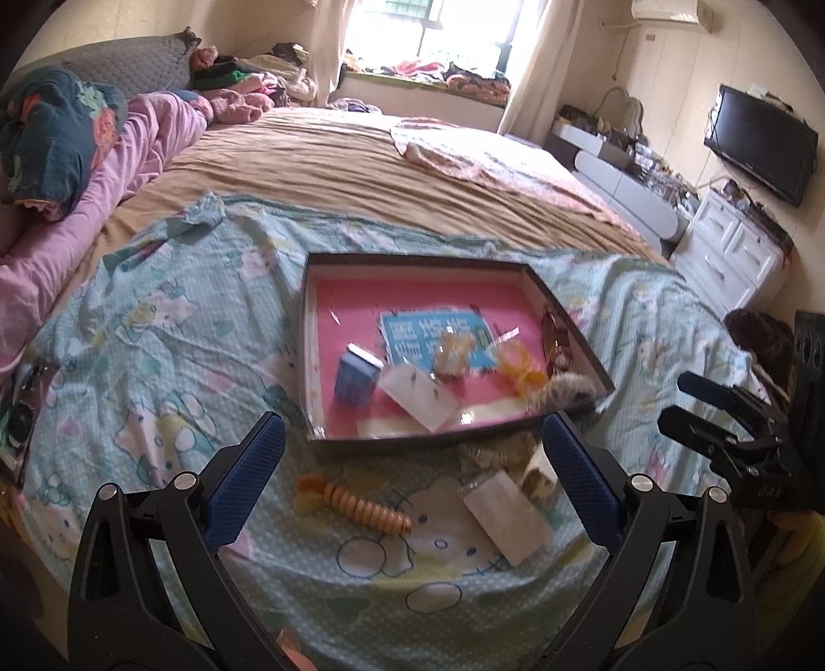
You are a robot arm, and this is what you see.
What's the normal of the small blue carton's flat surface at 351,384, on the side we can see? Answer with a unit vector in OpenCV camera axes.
x=-0.39, y=0.43, z=-0.81
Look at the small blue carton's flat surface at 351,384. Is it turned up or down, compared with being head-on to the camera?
Down
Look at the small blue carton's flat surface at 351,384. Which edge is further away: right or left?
Left
